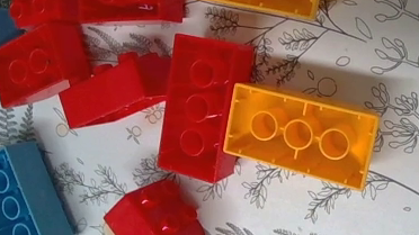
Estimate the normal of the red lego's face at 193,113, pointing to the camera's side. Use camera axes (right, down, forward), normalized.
x=-0.44, y=0.09, z=-0.89
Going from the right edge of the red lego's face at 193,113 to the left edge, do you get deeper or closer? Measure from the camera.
deeper
